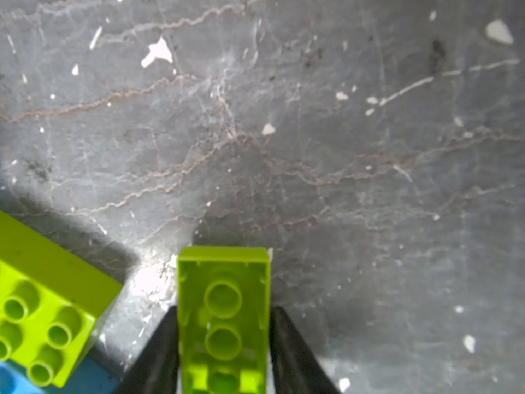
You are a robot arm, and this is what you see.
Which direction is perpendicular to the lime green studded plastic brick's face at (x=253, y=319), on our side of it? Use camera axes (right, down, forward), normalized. [0.10, 0.05, -0.99]
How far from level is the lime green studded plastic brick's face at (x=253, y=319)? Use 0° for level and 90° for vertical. 10 deg
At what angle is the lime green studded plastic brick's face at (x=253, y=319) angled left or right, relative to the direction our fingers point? 3 deg left
